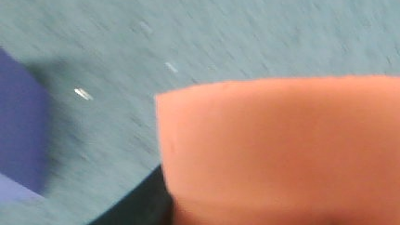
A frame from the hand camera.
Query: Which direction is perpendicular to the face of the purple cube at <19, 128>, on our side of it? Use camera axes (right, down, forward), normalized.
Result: x=0.99, y=-0.14, z=-0.09
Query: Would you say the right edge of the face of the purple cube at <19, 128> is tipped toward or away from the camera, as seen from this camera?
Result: away
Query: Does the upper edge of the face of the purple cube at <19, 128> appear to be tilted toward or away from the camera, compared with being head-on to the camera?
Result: away
